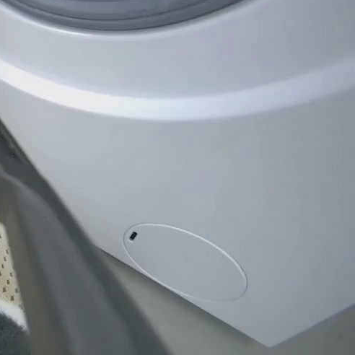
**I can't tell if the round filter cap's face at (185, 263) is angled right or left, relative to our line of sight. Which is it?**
left

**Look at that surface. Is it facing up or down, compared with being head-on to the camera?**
down

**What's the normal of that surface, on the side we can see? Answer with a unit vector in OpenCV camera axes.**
(-0.26, 0.66, -0.70)

